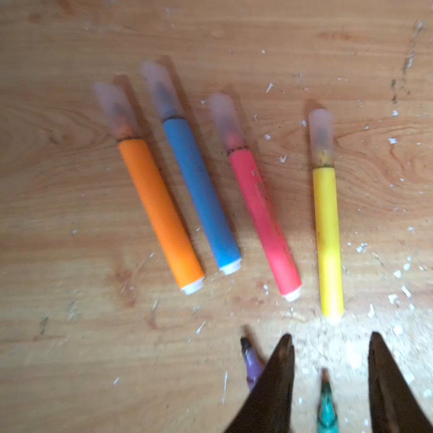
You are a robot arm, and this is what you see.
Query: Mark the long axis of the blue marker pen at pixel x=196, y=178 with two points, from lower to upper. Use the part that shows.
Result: x=233, y=272 and x=151, y=61
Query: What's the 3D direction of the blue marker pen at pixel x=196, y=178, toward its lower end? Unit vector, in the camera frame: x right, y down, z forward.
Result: (0.36, 0.93, -0.08)
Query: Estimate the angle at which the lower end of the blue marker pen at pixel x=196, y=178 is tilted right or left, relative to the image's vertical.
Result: 21° right
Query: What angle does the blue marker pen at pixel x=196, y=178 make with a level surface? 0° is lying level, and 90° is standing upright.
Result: 0°
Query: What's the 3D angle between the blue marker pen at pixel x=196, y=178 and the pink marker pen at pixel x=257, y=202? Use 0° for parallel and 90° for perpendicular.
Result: 1°
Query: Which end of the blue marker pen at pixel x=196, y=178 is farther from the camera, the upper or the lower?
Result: upper
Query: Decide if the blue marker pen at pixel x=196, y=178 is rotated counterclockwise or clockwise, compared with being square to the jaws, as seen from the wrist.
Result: counterclockwise
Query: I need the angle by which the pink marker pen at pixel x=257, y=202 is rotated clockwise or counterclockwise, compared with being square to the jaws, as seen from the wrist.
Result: 24° counterclockwise
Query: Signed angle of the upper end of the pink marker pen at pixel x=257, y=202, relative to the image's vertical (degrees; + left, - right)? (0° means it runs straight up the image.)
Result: 22
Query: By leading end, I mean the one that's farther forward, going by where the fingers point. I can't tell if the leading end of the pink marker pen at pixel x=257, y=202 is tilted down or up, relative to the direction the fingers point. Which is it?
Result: up
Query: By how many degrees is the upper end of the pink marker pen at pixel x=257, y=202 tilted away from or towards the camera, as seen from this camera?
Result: 5° away
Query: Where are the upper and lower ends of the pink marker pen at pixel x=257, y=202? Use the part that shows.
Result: x=214, y=94 and x=296, y=299
